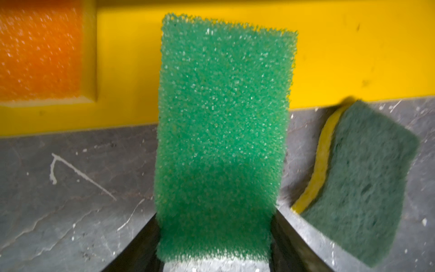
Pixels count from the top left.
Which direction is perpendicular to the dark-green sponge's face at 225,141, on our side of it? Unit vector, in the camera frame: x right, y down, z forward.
[0.09, 0.07, -0.99]
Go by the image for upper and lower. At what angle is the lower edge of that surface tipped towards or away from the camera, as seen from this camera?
Away by 6 degrees
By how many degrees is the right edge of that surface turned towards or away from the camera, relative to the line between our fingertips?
Away by 5 degrees
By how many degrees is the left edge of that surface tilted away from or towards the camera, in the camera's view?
Towards by 8 degrees
